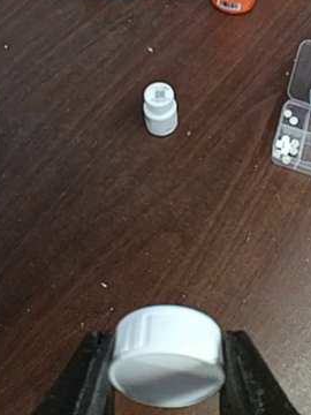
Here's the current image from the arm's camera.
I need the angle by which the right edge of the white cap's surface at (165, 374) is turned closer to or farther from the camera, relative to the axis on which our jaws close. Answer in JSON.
{"direction": "closer", "degrees": 4}
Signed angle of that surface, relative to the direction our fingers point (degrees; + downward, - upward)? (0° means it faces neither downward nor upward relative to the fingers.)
1
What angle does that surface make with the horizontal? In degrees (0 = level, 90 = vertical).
51°
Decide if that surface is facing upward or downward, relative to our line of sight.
down
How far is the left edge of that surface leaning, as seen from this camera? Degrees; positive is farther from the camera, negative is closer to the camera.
7
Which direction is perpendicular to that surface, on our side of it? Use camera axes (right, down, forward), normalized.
(-0.09, 0.55, -0.83)
